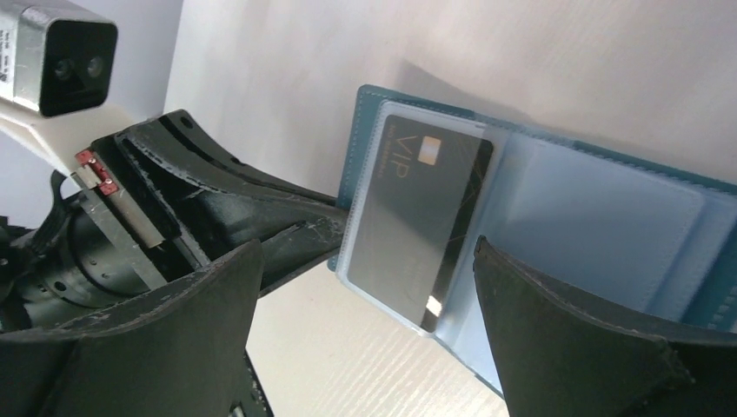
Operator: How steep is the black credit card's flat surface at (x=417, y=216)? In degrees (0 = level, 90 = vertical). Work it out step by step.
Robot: Normal (right, down, forward): (-0.64, 0.07, -0.76)
Up: (-0.74, 0.02, -0.67)
Result: 8 degrees.
